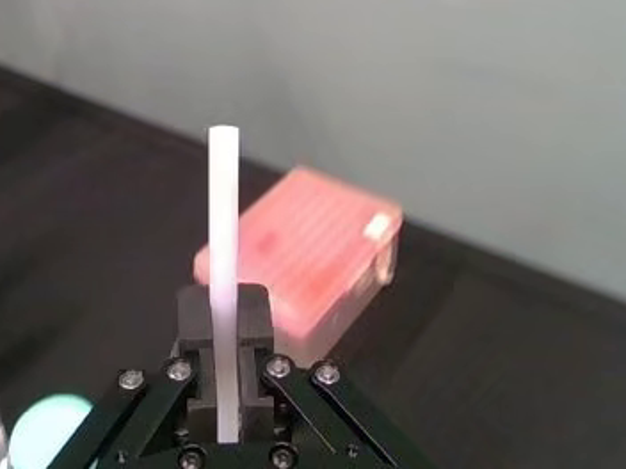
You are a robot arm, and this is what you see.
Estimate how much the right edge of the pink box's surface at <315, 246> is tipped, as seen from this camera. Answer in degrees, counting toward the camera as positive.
-1
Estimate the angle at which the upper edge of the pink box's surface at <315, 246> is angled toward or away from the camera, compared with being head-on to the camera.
Away by 45°.
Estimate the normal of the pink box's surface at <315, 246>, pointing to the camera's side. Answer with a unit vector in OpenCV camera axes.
x=0.01, y=-0.72, z=-0.69
